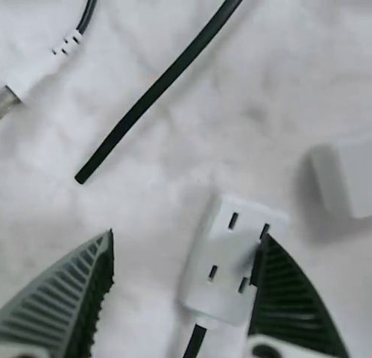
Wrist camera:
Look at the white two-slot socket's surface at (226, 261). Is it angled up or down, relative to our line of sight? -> down
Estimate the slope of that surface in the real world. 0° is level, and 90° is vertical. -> 6 degrees
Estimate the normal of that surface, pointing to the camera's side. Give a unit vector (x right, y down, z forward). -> (0.05, 0.09, -0.99)
